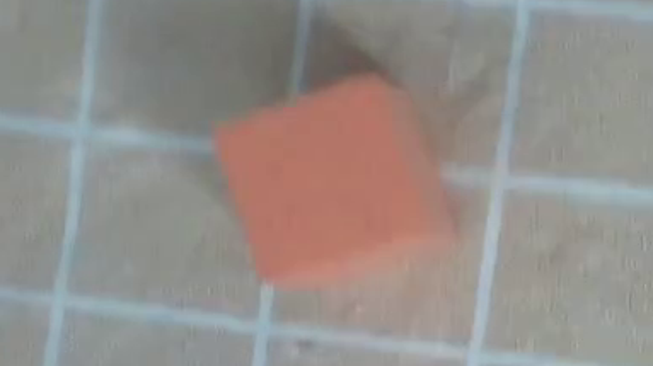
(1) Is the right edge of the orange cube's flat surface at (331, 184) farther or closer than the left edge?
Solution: Closer.
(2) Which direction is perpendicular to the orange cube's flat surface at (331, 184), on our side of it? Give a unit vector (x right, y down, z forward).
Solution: (-0.26, -0.09, -0.96)
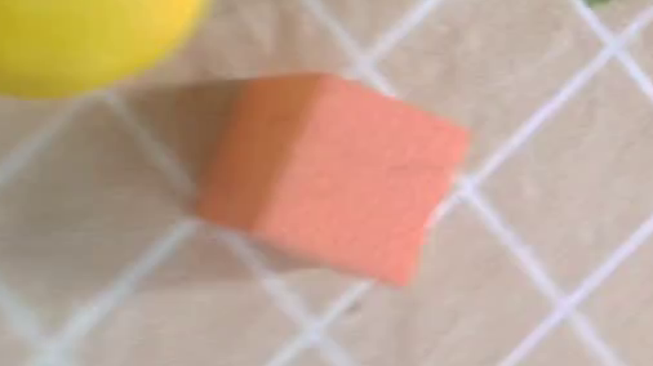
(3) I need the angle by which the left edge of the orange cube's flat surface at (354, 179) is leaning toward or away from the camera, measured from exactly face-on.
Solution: 27 deg toward.
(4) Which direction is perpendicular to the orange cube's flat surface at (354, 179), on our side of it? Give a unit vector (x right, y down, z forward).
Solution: (0.44, 0.02, -0.90)
